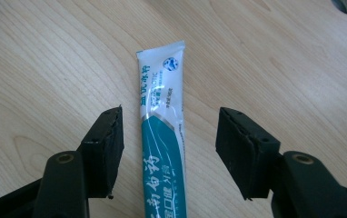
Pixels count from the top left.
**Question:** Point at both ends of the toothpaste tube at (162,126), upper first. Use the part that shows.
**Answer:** (158,42) and (167,217)

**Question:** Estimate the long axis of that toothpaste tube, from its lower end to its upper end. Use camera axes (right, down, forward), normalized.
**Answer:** (-0.07, -0.97, 0.24)

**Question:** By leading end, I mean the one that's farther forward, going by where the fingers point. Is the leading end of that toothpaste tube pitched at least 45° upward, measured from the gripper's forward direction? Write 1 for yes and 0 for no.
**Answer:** 1

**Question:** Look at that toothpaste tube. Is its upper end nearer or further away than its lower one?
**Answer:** further away

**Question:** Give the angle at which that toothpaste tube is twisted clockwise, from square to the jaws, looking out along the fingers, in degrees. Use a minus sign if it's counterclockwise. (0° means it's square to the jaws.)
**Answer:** -3

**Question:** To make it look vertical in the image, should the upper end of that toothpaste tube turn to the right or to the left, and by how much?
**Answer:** turn it 3° to the right

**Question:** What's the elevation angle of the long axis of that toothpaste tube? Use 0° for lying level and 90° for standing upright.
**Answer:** 1°

